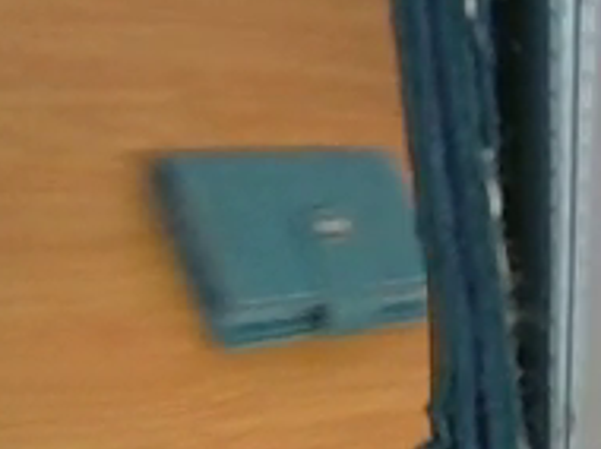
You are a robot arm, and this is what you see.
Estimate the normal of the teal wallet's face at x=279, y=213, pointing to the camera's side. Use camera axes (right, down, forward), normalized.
x=0.43, y=-0.59, z=-0.69
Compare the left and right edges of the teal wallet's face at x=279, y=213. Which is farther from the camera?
right
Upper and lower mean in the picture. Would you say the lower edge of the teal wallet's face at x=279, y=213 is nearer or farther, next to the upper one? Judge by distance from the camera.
nearer
